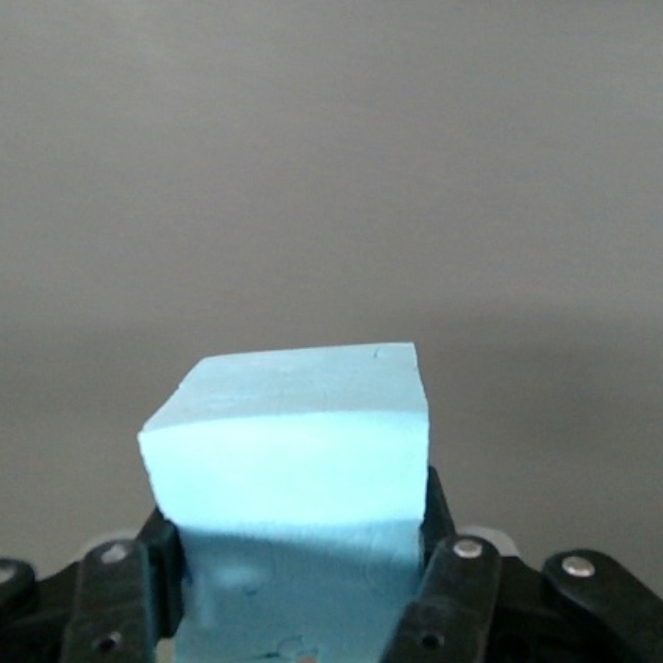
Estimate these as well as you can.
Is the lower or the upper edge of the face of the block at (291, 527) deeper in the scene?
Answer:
the lower edge
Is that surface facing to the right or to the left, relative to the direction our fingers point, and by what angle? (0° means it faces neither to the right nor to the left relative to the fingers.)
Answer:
to the left by 3 deg
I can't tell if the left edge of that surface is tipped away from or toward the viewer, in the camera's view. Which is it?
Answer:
away from the viewer
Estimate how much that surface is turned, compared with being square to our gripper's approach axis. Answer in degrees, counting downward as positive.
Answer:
2
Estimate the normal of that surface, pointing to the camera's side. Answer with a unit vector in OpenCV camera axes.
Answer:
x=-0.08, y=0.18, z=-0.98
